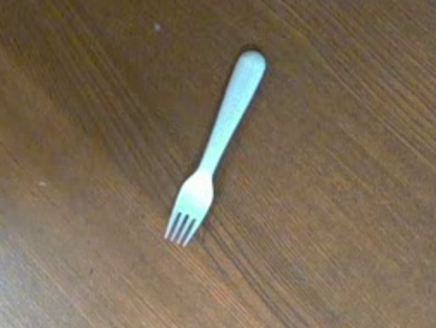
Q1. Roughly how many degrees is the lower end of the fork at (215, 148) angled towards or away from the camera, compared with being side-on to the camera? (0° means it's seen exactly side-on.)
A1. Towards the camera by 7 degrees.

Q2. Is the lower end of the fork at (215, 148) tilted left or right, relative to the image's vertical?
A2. Left.

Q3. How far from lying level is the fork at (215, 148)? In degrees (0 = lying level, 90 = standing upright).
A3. 0 degrees.

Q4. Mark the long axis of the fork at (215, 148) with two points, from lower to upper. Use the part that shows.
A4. (176, 243) and (256, 51)

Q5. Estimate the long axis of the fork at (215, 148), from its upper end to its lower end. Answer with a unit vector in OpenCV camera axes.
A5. x=-0.38, y=0.92, z=-0.10

